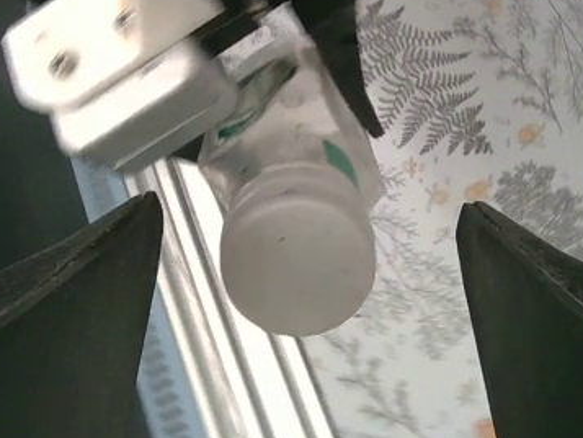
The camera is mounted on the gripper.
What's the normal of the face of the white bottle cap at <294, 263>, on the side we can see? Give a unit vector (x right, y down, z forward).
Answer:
(0.03, 0.37, -0.93)
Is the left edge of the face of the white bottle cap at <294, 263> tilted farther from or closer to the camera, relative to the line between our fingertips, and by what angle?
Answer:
4° closer.
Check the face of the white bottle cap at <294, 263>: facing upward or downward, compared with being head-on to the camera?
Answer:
Down.
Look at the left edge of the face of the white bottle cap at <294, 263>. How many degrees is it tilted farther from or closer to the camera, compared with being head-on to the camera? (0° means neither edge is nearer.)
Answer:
2° closer.
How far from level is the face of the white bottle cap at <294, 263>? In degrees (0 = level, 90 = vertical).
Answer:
34°.
